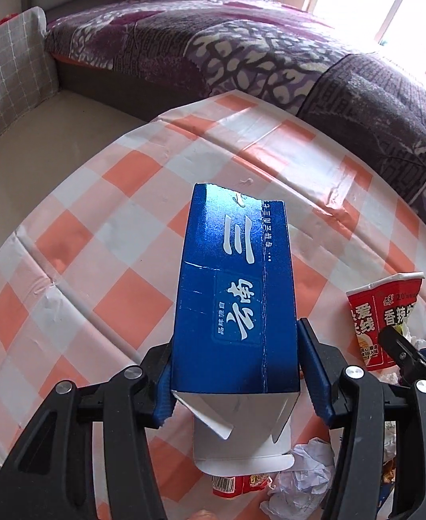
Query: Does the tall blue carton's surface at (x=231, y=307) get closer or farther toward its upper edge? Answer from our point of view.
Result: farther
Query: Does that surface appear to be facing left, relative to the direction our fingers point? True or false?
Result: false
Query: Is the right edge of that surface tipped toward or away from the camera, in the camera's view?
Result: away
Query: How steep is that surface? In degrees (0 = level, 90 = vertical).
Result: 6°
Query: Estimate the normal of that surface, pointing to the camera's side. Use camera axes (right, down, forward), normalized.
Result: (0.15, -0.43, -0.89)
